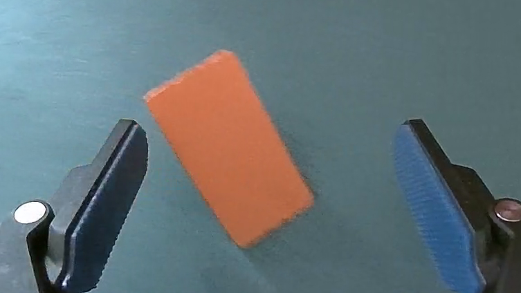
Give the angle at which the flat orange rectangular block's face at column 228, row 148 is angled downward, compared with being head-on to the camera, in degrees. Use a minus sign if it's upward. 17
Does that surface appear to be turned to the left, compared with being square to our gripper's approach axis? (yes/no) no
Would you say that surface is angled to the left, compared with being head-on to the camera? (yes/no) no
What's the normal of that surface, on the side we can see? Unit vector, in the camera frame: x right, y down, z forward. (0.30, 0.27, -0.91)
